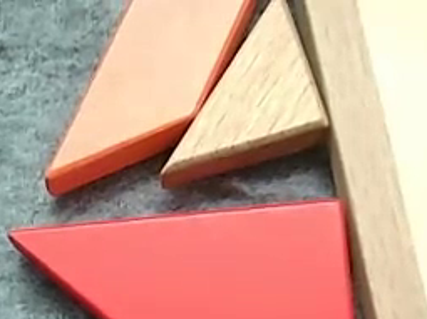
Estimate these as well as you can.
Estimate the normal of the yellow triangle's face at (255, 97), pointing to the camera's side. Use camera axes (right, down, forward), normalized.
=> [-0.03, -0.49, -0.87]
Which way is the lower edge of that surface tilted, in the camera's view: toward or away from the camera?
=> Toward.
